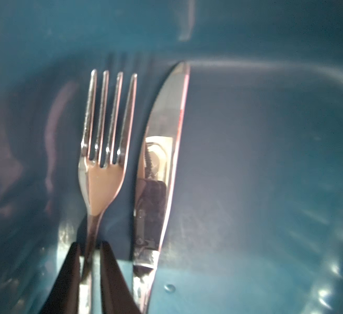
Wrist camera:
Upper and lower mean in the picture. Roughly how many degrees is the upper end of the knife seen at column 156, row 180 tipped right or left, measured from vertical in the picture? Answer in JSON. {"direction": "right", "degrees": 8}
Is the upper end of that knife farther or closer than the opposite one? closer
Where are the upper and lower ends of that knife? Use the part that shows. column 173, row 62 and column 137, row 310
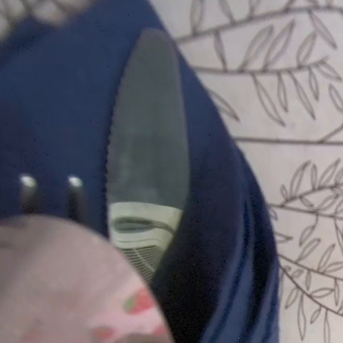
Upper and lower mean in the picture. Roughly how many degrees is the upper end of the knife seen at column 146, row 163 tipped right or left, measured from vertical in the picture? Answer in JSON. {"direction": "right", "degrees": 5}
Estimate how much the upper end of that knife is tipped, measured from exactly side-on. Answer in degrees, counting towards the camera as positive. -4
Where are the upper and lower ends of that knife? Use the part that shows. column 159, row 29 and column 136, row 278
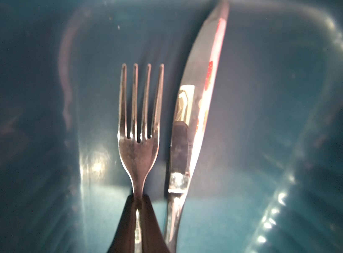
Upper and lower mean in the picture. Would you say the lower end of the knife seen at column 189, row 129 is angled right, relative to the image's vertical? no
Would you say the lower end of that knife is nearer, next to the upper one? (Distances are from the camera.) no
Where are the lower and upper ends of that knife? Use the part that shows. column 165, row 249 and column 214, row 1
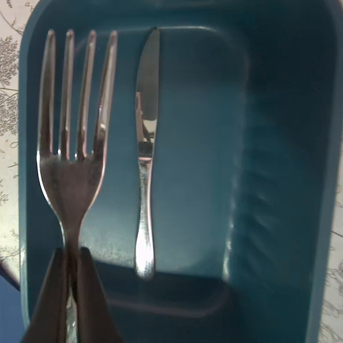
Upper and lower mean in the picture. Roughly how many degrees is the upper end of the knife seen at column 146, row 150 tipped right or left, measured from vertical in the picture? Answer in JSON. {"direction": "right", "degrees": 1}
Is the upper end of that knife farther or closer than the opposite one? closer
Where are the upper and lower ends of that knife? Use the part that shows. column 147, row 29 and column 144, row 279
